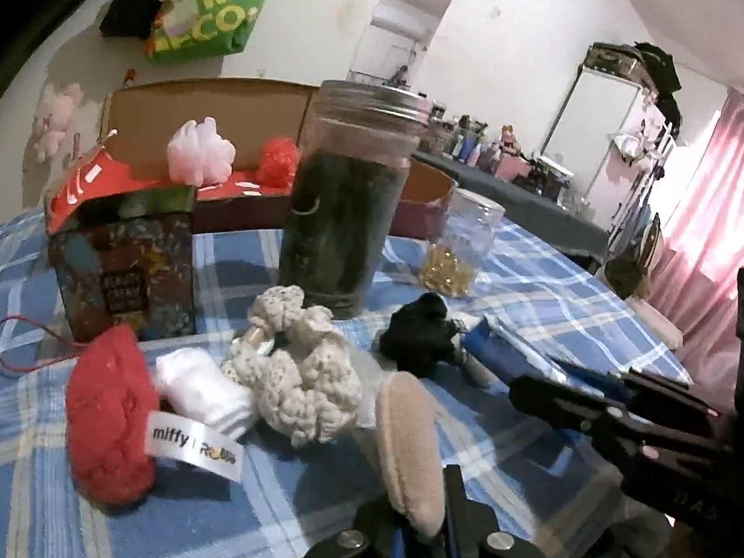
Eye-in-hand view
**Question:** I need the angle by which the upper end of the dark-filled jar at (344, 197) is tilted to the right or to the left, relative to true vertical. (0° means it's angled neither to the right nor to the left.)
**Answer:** Left by 1°.

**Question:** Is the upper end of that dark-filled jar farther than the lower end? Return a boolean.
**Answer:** False

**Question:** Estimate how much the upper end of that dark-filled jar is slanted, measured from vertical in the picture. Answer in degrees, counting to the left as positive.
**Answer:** -14

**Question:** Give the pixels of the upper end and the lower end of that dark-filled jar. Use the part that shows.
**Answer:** (377, 84) and (321, 315)

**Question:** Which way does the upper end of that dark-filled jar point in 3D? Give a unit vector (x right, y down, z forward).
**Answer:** [0.22, -0.89, -0.41]

